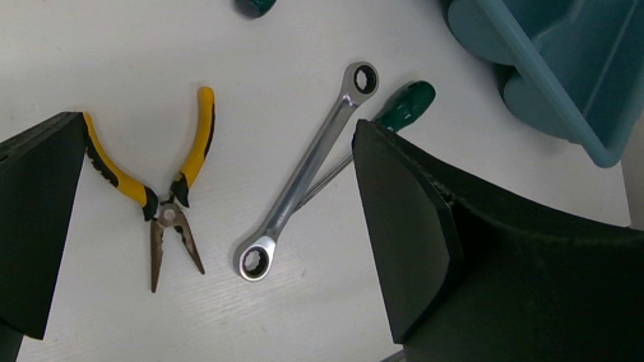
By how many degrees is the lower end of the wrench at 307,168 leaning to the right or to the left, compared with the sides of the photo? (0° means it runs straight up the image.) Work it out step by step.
Ends: lower 242,276; upper 370,64
Result: 31° left
